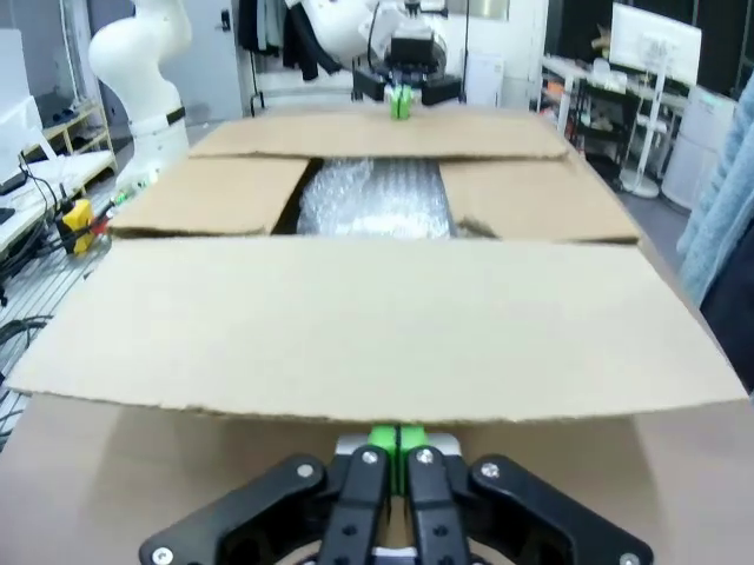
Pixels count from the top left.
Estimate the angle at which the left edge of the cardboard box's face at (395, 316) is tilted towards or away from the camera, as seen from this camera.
3 degrees towards.

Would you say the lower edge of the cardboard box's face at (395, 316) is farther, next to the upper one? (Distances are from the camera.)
No.

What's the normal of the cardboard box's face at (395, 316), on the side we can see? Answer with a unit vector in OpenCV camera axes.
[0.00, -0.82, -0.57]

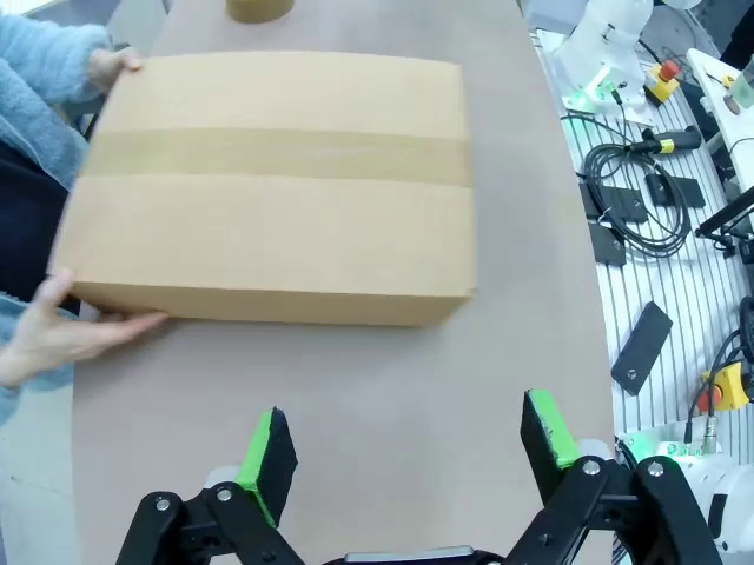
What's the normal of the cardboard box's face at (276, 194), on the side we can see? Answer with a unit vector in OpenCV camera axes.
[0.11, -0.30, -0.95]

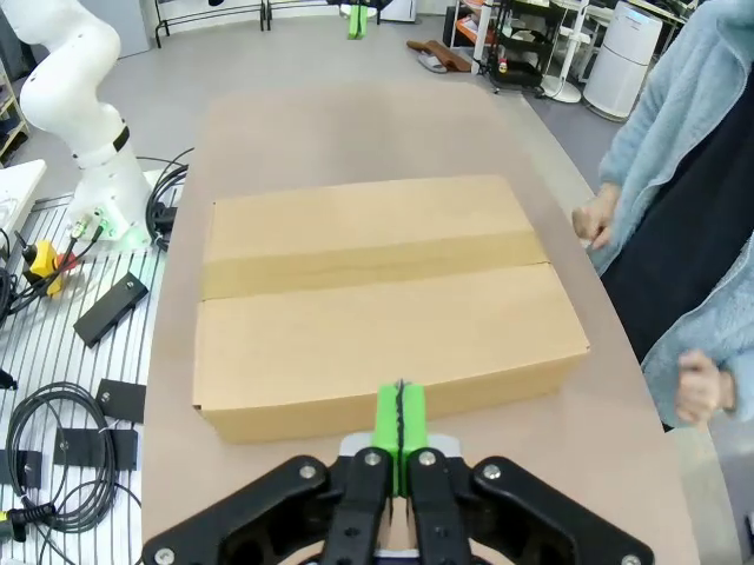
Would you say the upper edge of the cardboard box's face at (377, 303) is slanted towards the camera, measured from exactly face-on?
No.

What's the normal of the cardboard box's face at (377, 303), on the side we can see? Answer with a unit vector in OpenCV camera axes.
[0.05, -0.60, -0.80]

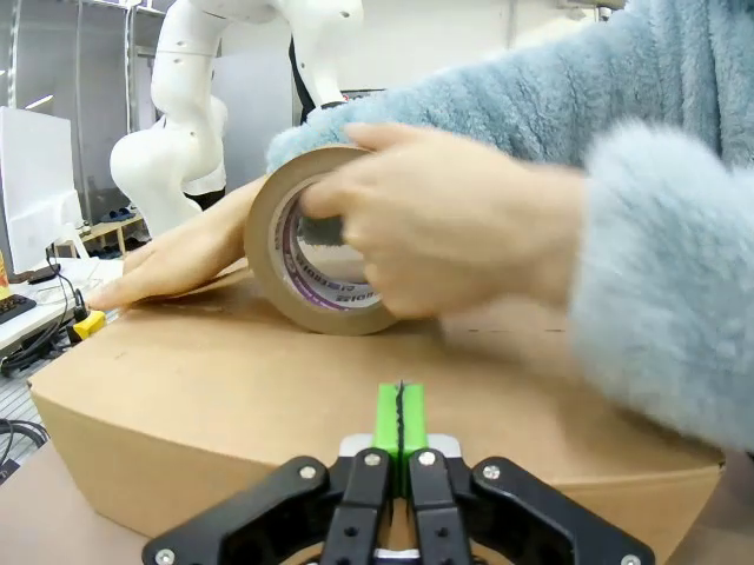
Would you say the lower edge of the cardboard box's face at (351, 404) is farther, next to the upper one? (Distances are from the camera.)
No.

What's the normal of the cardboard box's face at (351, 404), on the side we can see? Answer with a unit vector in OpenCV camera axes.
[-0.02, -0.93, -0.36]

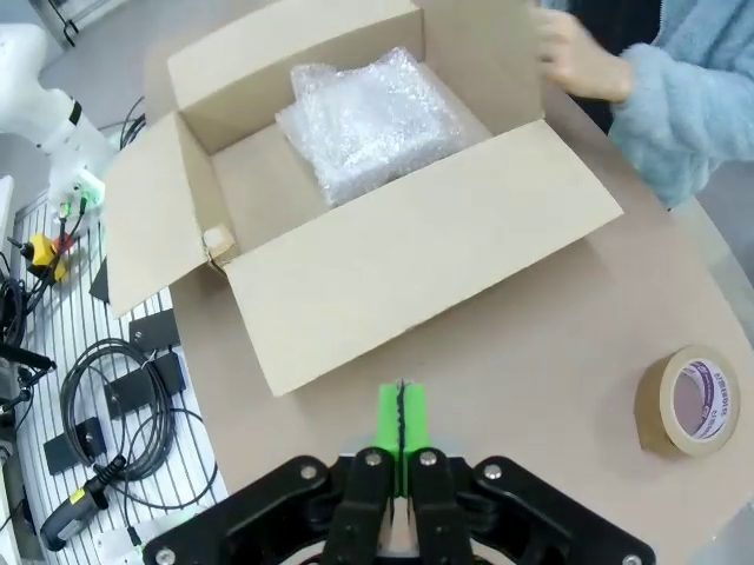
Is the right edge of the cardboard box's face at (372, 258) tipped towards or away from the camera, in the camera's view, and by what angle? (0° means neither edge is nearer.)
8 degrees towards.

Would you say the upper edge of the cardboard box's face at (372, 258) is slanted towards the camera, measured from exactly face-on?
No.

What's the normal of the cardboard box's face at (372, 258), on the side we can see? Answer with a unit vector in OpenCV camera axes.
[-0.11, -0.39, -0.91]

